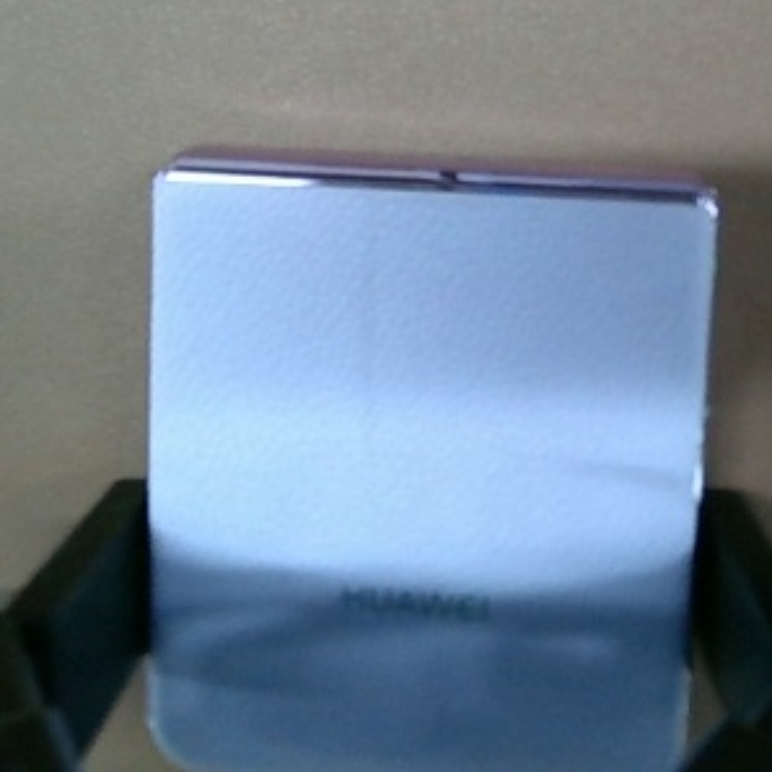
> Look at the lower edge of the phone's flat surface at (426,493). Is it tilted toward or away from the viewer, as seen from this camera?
away
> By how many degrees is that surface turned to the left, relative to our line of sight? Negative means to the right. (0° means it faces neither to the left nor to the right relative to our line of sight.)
9
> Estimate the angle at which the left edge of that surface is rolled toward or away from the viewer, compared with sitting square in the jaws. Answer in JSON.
{"direction": "away", "degrees": 5}
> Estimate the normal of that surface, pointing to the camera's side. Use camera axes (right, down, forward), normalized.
[-0.18, 0.29, -0.94]
